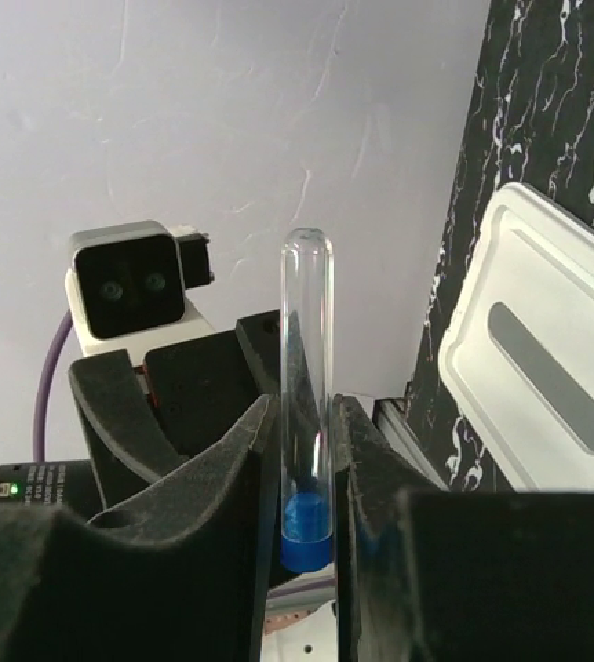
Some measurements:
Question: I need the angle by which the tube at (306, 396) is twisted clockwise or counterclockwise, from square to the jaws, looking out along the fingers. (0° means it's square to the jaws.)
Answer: Clockwise by 3°

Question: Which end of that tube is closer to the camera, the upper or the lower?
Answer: Upper

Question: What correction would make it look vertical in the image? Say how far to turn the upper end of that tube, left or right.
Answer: Turn it left by 2°

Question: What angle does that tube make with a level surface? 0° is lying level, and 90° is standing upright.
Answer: 1°

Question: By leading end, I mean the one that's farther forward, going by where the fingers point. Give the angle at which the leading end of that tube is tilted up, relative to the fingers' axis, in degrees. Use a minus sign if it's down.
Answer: 51

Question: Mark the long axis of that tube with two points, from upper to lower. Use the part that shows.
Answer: (311, 229) and (300, 571)

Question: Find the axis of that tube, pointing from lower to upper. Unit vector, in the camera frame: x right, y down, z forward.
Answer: (0.03, -0.98, -0.18)

